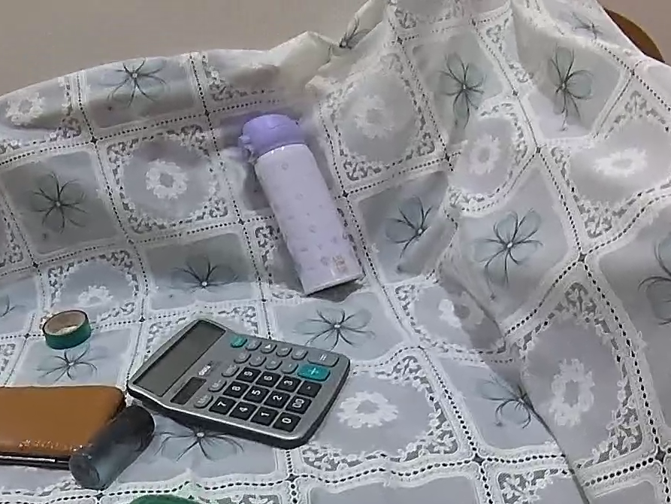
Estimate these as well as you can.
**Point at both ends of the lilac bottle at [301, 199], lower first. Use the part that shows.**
[333, 286] and [264, 114]

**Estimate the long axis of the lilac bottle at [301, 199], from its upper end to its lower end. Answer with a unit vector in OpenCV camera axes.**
x=0.31, y=0.94, z=-0.11

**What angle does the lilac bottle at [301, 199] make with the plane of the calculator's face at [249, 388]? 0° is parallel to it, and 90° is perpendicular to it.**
57 deg

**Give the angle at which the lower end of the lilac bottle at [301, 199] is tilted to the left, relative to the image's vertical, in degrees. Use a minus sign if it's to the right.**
-22

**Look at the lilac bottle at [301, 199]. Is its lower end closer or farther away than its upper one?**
closer

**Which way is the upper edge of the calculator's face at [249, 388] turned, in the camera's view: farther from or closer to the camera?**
farther

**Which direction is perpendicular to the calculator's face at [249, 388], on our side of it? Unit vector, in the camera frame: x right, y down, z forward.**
x=0.00, y=-0.93, z=-0.37

